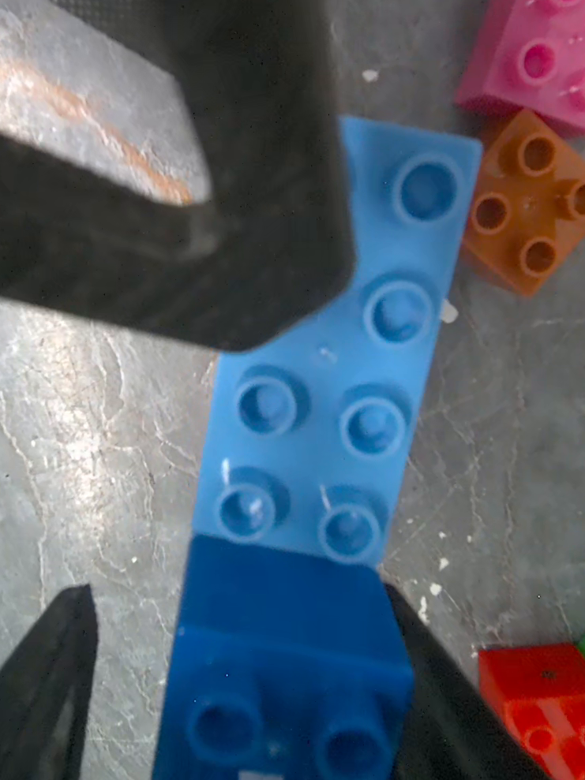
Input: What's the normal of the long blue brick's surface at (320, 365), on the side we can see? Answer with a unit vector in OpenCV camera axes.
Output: (0.04, 0.34, -0.94)
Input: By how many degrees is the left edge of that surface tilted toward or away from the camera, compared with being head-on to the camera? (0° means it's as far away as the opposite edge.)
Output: toward by 6 degrees
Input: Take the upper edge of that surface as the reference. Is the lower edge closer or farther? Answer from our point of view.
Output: farther
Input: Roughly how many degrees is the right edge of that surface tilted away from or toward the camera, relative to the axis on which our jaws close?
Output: toward by 4 degrees
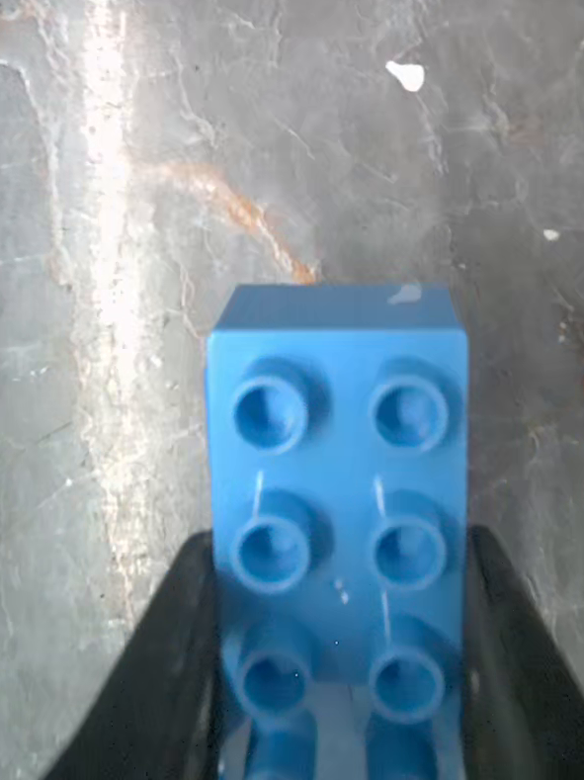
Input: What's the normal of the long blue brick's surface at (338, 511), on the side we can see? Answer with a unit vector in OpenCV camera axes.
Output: (-0.14, 0.29, -0.95)
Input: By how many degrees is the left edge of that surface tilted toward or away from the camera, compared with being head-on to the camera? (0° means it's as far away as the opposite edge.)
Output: away by 5 degrees
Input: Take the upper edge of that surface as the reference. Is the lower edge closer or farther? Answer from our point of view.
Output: farther
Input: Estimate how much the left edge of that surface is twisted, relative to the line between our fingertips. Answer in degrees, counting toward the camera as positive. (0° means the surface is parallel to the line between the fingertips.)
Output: -4
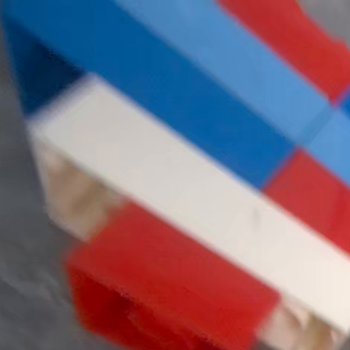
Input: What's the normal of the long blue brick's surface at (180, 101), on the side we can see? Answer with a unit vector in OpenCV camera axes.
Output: (0.12, -0.55, -0.83)
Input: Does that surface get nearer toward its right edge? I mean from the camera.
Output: no
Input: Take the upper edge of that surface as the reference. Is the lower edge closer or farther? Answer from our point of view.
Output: closer
